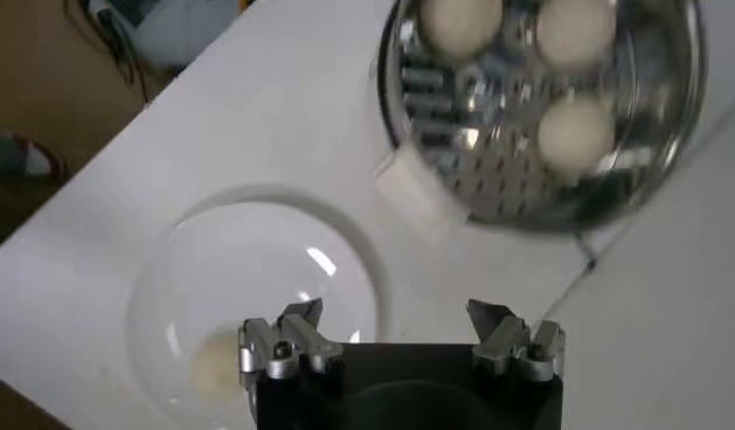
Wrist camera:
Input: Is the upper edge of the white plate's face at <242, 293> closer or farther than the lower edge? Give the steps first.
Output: Normal (right, down, forward): (0.14, 0.08, -0.99)
Result: Closer
